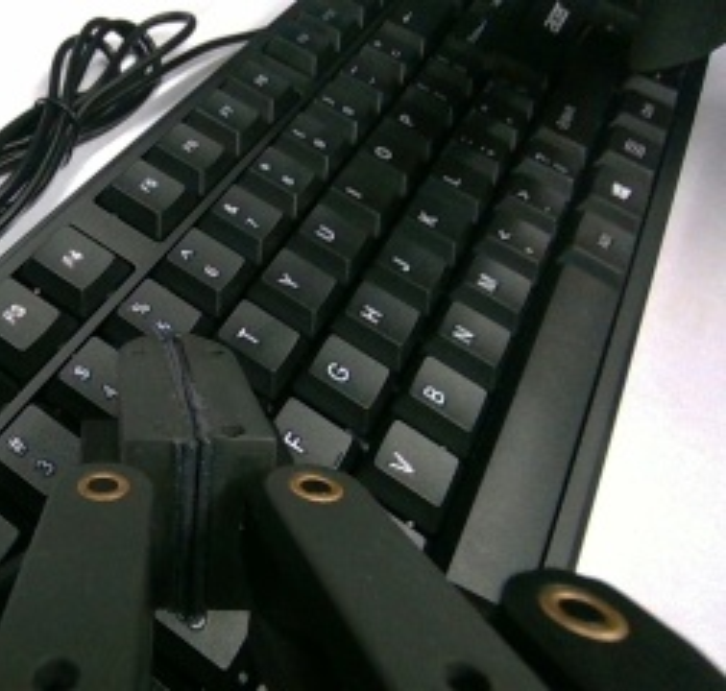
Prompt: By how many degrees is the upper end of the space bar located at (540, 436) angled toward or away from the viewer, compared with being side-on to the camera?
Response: 44 degrees away

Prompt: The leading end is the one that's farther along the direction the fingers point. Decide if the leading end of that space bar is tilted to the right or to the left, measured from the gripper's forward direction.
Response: right

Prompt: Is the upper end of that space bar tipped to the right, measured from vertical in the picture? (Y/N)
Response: Y

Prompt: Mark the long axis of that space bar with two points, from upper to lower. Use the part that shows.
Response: (600, 270) and (482, 596)

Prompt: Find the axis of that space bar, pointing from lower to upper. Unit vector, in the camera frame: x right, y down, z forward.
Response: (0.37, -0.64, 0.68)

